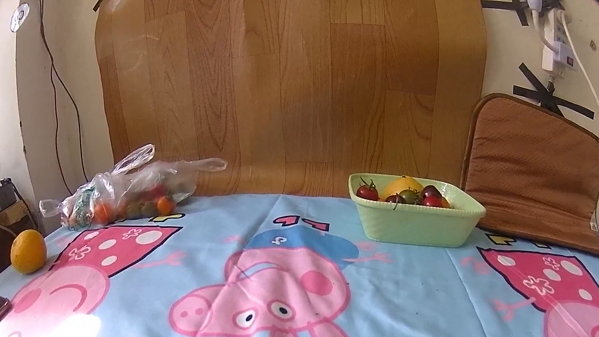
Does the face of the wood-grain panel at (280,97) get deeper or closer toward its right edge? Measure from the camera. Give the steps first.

Normal (right, down, forward): [-0.18, 0.29, -0.94]
Result: Closer

